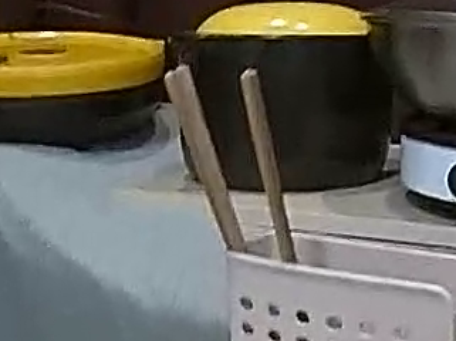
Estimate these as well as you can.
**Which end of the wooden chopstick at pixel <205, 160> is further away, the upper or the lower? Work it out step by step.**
Ends: upper <174, 66>; lower <239, 254>
Axis, lower to upper (right, down, forward): [-0.33, -0.91, -0.24]
Result: The lower end.

